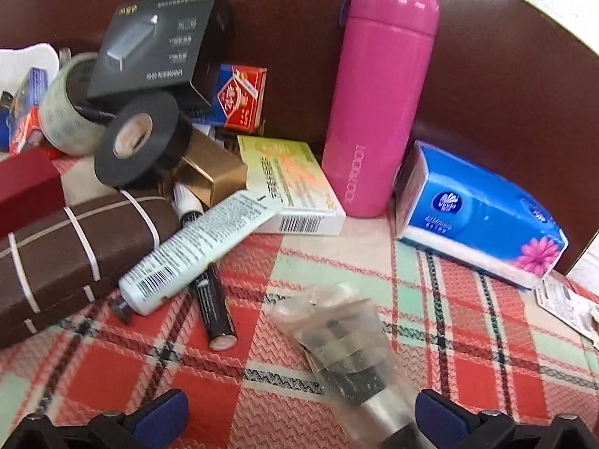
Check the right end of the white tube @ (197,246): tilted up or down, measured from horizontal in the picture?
Up.
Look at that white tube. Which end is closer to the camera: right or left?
The left end.
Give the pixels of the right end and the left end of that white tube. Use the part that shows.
(270,190) and (129,306)
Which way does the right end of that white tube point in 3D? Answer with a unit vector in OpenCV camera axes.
x=0.60, y=-0.53, z=0.59
